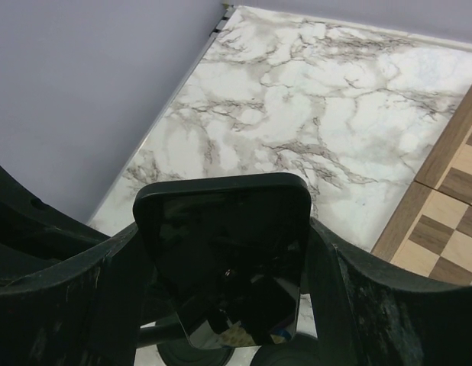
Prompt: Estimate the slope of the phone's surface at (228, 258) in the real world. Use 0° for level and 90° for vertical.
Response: 61°

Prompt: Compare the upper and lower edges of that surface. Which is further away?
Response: Lower

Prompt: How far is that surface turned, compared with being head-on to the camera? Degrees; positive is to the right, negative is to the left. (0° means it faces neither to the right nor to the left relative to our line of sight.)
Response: -2

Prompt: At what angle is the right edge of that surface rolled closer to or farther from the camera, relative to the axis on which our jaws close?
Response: 0°

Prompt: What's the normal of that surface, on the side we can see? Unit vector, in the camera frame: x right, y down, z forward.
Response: x=-0.01, y=0.62, z=-0.79

